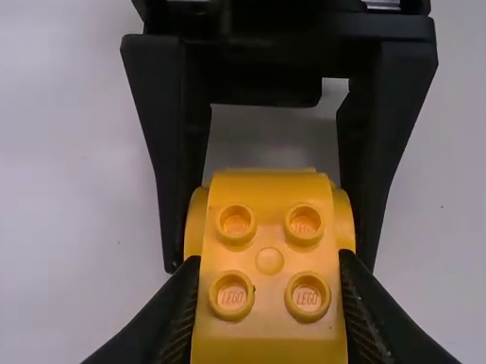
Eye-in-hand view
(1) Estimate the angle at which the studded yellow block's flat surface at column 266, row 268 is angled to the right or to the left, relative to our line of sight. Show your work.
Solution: Normal (right, down, forward): x=-0.06, y=-0.51, z=-0.86
Result: 0°
